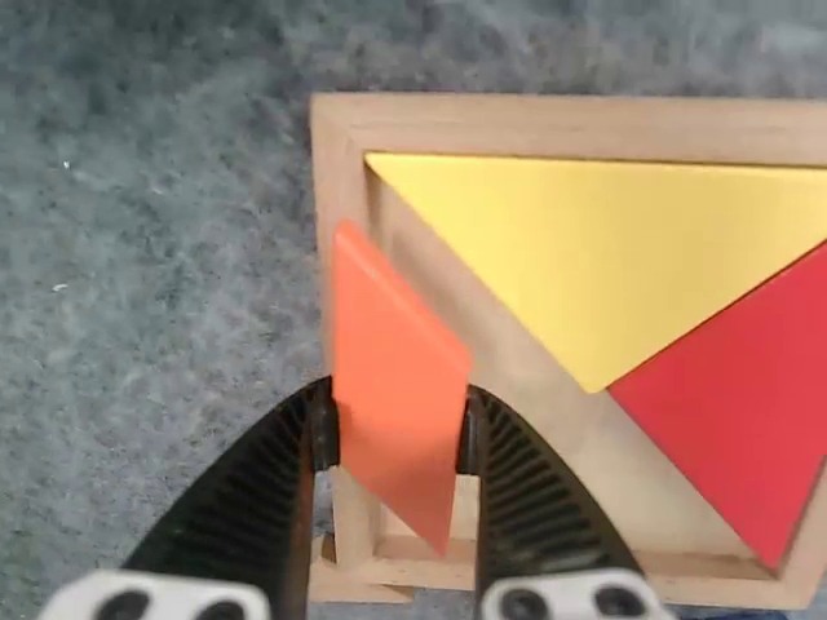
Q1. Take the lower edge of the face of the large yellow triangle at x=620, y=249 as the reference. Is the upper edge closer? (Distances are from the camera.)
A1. Yes

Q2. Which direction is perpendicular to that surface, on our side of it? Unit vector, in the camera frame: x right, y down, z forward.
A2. [-0.03, 0.46, -0.89]

